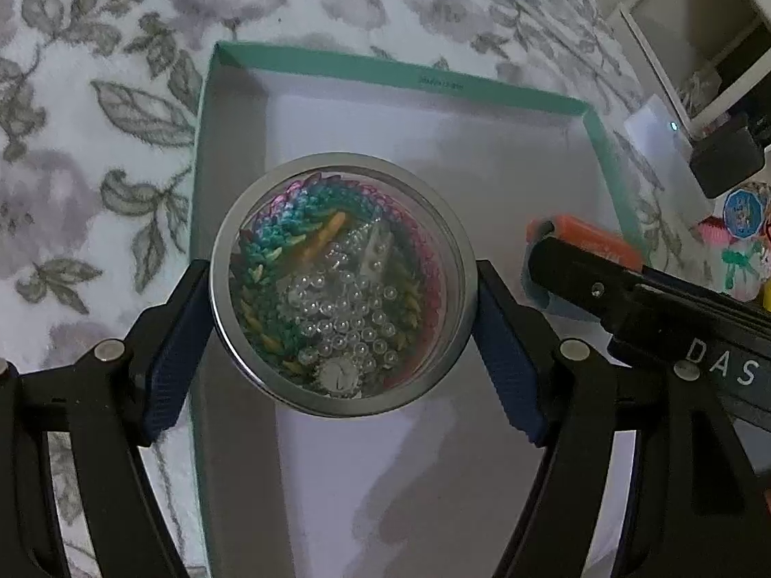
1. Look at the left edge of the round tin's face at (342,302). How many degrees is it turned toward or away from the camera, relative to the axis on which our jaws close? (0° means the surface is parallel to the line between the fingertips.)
Toward the camera by 11 deg.
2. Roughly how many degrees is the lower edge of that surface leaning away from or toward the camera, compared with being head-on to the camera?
Toward the camera by 8 deg.
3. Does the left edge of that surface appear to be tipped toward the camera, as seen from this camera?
Yes.
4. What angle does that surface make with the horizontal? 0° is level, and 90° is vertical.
6 deg.
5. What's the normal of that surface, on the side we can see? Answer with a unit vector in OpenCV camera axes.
[0.31, -0.17, -0.94]
